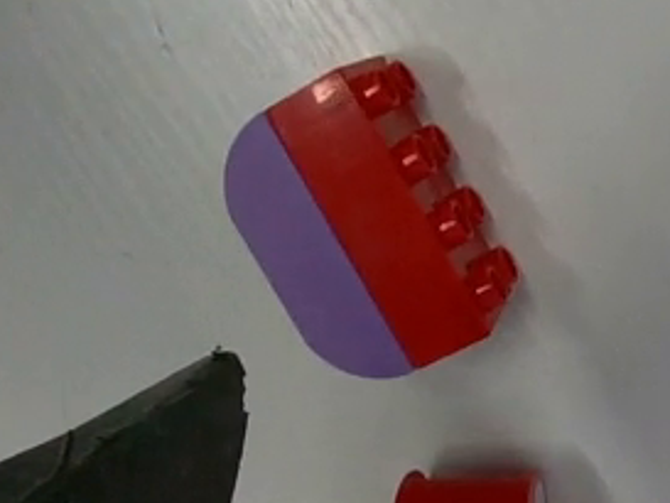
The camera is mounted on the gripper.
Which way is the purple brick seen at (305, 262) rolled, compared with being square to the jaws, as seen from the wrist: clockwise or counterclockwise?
Counterclockwise
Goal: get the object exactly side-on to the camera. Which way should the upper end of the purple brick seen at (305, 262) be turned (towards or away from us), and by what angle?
Turn it away from us by 6°
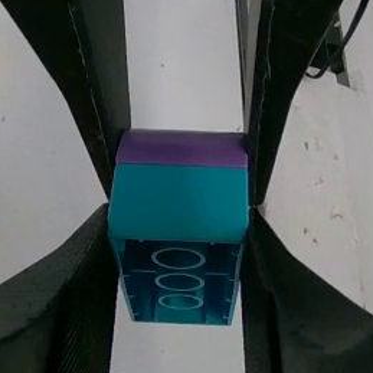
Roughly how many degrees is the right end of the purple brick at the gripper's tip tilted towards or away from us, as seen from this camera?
Towards us by 3°
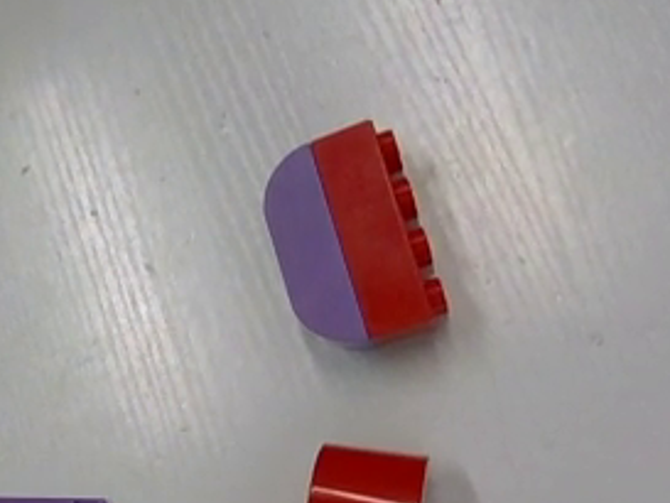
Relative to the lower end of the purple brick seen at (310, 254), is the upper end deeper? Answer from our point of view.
Yes
